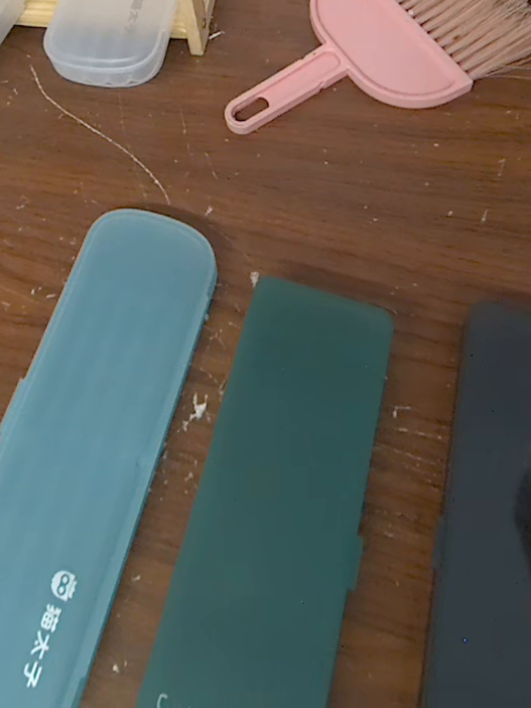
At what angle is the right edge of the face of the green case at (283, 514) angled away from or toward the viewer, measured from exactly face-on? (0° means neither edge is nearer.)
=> Toward by 2°.
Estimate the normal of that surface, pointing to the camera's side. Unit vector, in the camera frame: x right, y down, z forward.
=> x=-0.05, y=-0.27, z=-0.96
